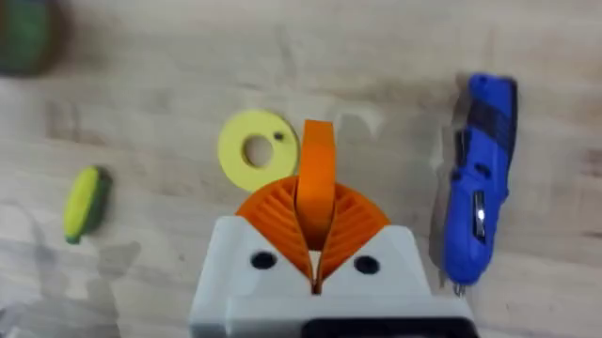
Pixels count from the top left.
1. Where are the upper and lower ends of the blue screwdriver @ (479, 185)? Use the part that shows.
(497, 73) and (461, 295)
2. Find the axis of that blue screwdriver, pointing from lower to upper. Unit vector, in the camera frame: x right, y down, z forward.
[0.13, -0.99, -0.07]
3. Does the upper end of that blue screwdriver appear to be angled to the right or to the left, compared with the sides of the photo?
Right
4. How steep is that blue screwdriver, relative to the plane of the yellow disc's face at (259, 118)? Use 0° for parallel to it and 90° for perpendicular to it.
4°
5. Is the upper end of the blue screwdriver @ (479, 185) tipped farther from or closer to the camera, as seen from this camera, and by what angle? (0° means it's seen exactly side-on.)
3° closer
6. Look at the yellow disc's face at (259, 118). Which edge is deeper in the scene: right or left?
Left
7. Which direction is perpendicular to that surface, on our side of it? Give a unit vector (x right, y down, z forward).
[-0.14, 0.12, -0.98]
